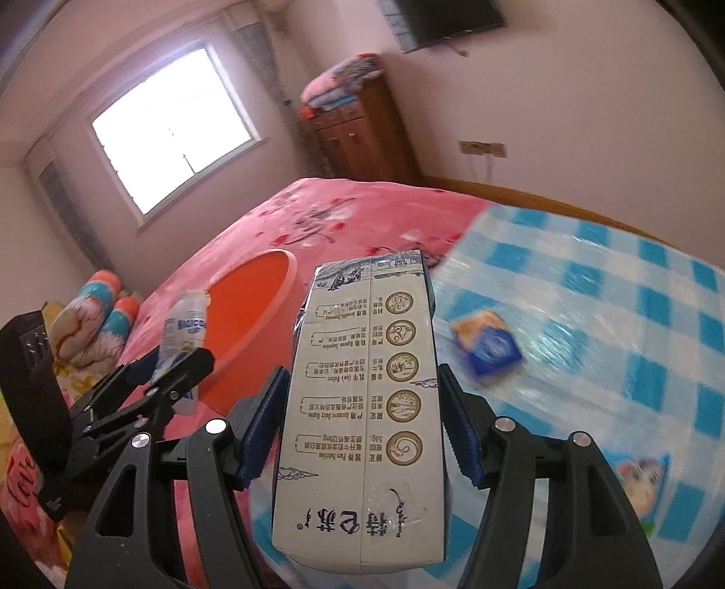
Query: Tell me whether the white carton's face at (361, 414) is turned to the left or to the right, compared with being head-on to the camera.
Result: left
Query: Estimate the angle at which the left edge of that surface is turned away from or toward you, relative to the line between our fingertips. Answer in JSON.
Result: {"direction": "away", "degrees": 14}
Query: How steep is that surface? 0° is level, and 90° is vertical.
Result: 8°
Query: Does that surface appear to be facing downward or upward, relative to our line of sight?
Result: up
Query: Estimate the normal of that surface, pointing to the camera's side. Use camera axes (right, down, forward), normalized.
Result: [-0.24, -0.67, -0.70]
